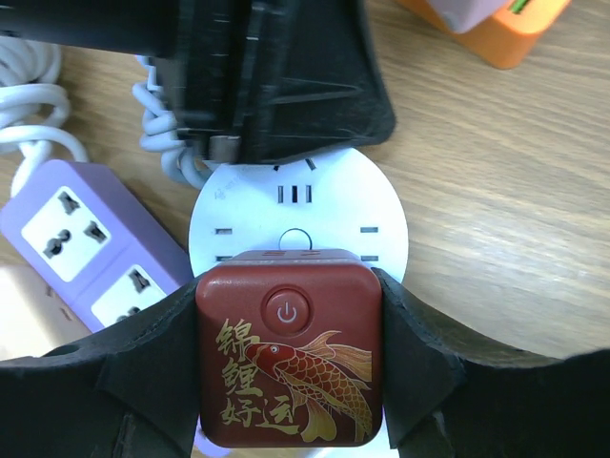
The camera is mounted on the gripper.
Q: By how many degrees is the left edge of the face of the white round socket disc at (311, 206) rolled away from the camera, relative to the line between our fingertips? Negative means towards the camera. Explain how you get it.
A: Normal (right, down, forward): x=-0.06, y=0.09, z=-0.99
Line between the fingertips: x=1.00, y=-0.01, z=-0.01
Result: 3
